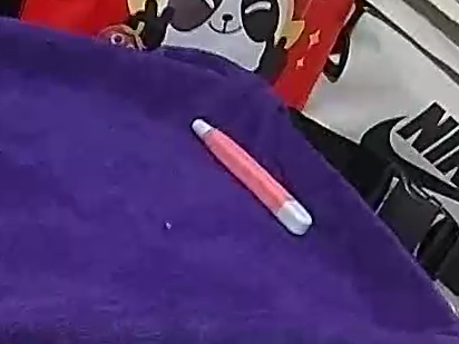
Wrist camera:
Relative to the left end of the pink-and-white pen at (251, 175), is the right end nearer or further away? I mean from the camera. nearer
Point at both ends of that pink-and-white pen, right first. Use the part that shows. (307, 232) and (193, 122)
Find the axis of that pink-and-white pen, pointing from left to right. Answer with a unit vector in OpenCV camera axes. [0.65, 0.58, -0.49]
